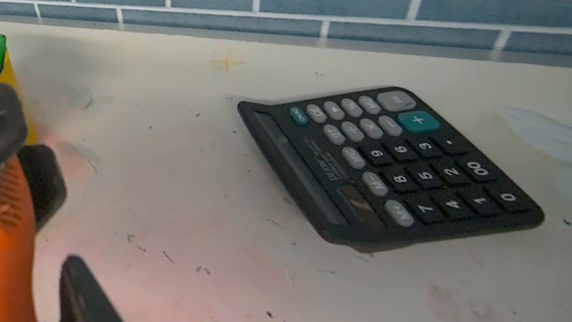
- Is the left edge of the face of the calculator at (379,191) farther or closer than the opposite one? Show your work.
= Normal (right, down, forward): [0.21, -0.61, -0.76]
Result: closer
